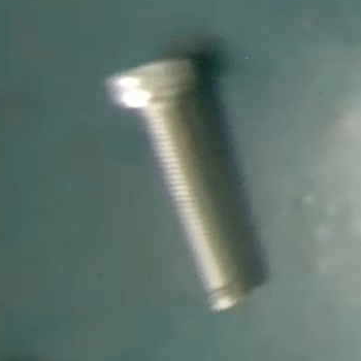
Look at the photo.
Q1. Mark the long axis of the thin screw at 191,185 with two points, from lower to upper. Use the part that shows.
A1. 234,305 and 147,63

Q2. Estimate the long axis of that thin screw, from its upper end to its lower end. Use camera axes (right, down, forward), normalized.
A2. (0.35, 0.93, 0.11)

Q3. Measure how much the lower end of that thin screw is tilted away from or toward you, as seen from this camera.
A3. 7 deg away from me

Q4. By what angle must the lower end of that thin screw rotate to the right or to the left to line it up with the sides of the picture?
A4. turn it 20 deg to the left

